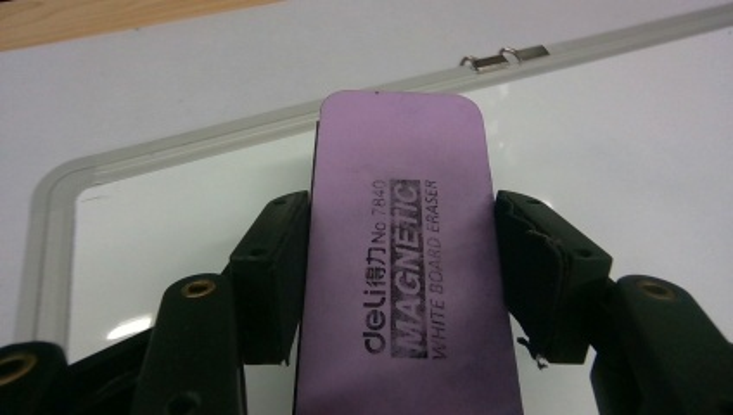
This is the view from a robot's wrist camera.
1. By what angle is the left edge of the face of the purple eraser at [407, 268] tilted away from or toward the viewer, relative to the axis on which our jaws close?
Toward by 2 degrees
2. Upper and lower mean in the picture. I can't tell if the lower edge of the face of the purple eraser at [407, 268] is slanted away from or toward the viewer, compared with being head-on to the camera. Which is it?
Toward
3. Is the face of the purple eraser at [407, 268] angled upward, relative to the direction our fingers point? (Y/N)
Y
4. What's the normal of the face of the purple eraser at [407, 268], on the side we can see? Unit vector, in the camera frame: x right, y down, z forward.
x=0.04, y=-0.42, z=-0.91
